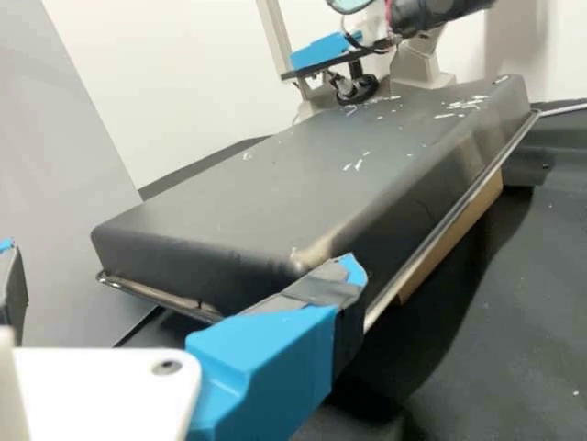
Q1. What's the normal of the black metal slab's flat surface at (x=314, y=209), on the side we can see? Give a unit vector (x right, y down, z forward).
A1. x=-0.29, y=-0.88, z=-0.38

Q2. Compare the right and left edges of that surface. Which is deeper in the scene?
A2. the left edge

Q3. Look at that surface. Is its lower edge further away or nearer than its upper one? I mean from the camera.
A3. nearer

